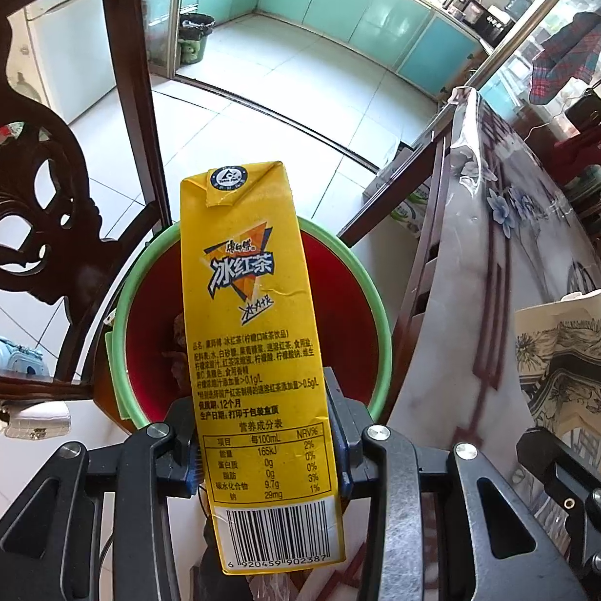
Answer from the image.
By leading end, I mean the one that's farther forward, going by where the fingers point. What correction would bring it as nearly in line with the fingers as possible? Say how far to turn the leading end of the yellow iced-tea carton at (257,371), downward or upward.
turn it 60° down
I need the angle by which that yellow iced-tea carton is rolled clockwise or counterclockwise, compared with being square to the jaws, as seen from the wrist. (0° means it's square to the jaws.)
9° CCW
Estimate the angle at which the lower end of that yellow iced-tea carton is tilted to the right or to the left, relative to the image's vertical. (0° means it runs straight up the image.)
8° right
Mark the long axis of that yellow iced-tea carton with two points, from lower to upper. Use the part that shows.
(289,572) and (232,165)
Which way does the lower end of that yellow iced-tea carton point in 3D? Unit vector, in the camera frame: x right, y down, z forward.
x=0.17, y=0.96, z=-0.22
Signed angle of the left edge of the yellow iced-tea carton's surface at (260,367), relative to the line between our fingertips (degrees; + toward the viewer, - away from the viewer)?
-3
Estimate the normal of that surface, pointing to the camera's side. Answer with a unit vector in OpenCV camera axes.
x=0.07, y=-0.24, z=-0.97
